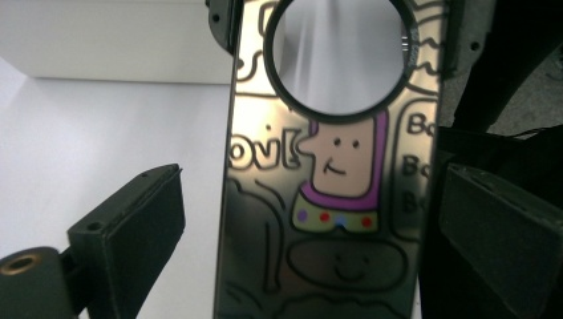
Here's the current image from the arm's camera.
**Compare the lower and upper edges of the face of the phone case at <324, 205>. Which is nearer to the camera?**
Upper.

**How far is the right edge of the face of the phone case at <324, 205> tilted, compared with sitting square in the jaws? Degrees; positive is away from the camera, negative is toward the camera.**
-5

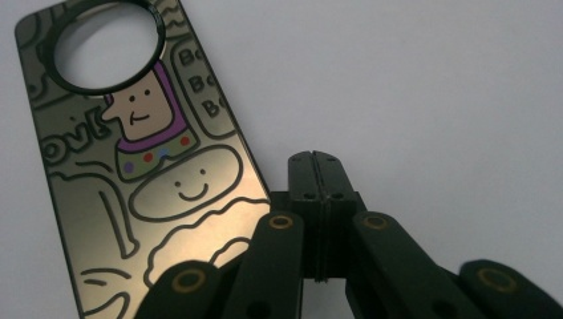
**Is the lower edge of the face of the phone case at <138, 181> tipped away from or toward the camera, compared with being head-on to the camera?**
Toward.

